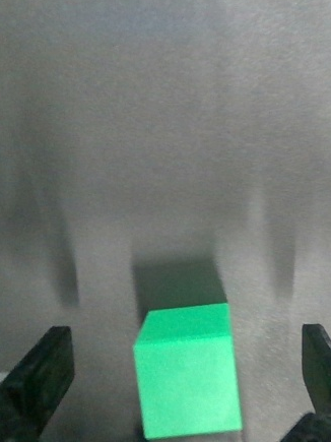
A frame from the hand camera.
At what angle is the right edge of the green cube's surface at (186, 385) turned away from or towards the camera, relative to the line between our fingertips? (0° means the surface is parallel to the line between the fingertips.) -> 1° towards
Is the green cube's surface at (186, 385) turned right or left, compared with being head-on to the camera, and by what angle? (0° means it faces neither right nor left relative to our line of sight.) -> 5° left
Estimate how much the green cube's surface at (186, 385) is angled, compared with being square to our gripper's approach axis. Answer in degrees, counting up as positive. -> -1
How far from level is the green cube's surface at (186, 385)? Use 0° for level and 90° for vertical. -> 6°
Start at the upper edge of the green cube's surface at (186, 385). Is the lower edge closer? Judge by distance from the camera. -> nope
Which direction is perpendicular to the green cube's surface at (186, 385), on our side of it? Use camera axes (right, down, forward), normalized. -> x=-0.14, y=0.15, z=-0.98
